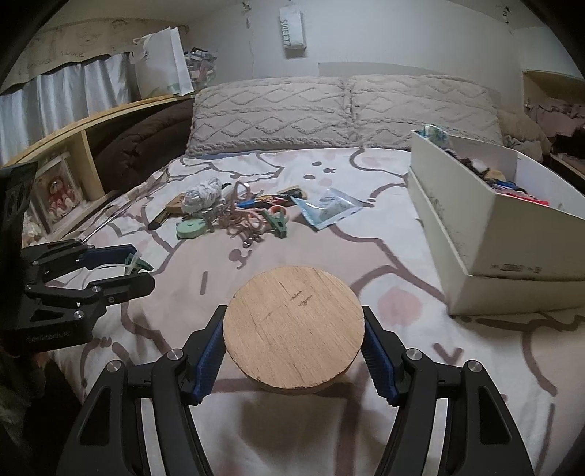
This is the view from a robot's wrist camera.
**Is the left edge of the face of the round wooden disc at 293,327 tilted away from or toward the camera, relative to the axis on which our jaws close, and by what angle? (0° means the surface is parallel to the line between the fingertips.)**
4 degrees away from the camera

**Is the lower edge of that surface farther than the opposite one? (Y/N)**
N

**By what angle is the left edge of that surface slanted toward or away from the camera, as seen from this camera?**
4 degrees away from the camera

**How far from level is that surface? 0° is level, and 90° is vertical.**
8 degrees

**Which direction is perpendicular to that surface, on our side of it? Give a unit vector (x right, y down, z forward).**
(-0.07, -0.75, -0.66)

